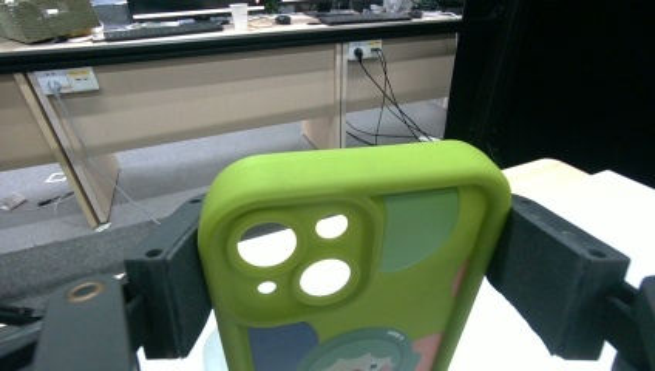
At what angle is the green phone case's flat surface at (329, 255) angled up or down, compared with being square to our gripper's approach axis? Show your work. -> Normal (right, down, forward): (0.18, 0.47, -0.87)
Fingers: (0.00, -0.30, 0.95)
Result: Down by 11 degrees.
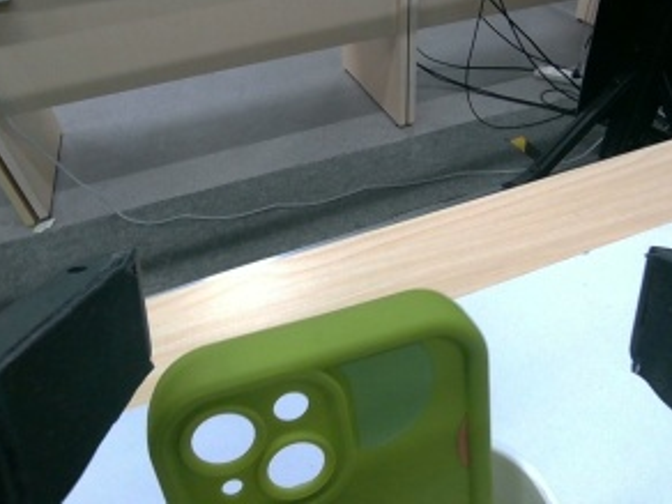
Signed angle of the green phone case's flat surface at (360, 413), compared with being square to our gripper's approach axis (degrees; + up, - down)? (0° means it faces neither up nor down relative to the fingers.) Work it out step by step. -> Normal (right, down, forward): (0.27, 0.36, -0.89)
Fingers: (0.02, -0.35, 0.94)
Result: -2
